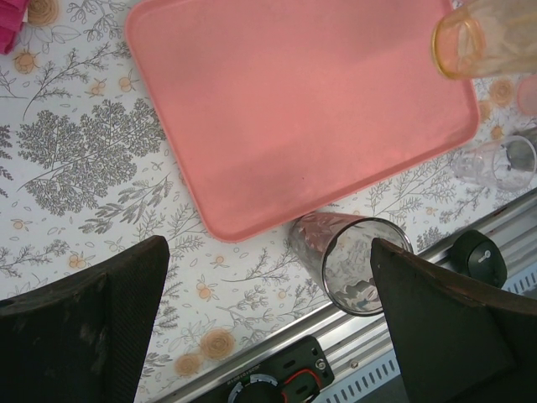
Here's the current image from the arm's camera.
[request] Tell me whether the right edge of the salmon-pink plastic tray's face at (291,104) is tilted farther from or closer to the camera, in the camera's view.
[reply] farther
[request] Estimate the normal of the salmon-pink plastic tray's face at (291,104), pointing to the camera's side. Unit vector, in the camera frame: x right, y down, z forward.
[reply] (0.22, 0.09, -0.97)
